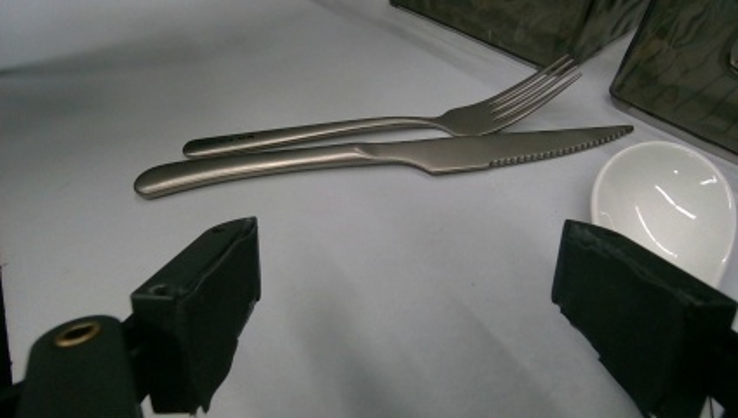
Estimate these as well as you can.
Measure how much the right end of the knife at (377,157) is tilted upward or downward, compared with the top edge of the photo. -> upward by 4°
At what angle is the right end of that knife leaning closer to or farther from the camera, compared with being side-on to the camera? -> closer to the camera by 4°
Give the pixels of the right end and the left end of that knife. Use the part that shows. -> (632,140) and (132,174)
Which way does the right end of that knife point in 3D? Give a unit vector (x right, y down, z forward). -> [1.00, -0.06, -0.08]
